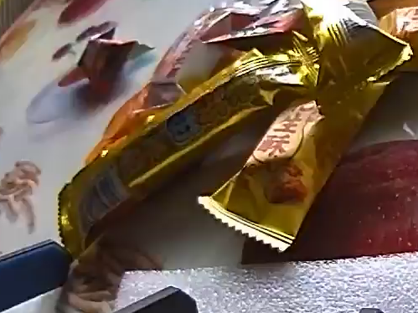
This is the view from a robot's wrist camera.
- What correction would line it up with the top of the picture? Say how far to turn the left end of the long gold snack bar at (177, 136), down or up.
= turn it up by 36 deg
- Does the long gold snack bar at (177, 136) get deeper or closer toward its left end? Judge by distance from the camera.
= deeper
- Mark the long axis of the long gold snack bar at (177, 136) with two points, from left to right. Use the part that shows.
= (57, 234) and (307, 49)
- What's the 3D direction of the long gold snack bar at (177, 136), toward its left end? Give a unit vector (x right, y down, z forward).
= x=-0.81, y=0.53, z=0.24
